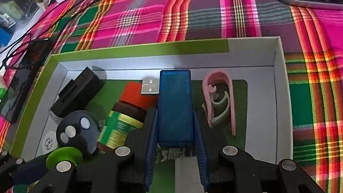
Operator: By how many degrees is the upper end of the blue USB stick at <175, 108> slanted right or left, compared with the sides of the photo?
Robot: 1° right
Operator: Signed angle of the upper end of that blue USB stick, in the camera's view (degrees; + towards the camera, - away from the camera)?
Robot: -18
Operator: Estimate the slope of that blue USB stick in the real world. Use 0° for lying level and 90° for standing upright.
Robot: 5°
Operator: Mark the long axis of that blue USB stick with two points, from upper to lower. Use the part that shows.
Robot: <176, 69> and <175, 147>
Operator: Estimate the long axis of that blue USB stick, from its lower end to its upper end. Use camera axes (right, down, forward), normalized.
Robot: (0.03, -0.93, 0.36)
